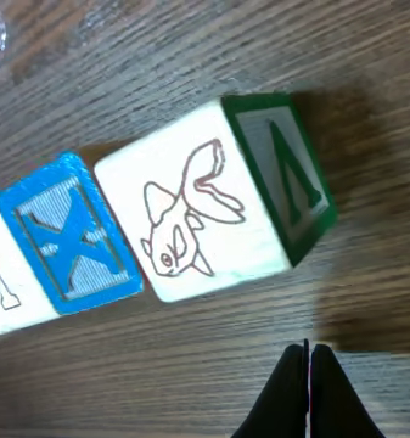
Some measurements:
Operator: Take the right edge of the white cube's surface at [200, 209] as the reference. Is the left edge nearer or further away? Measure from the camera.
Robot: Further away.
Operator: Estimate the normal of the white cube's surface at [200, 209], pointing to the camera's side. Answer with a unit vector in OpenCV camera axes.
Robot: [-0.54, 0.30, -0.79]
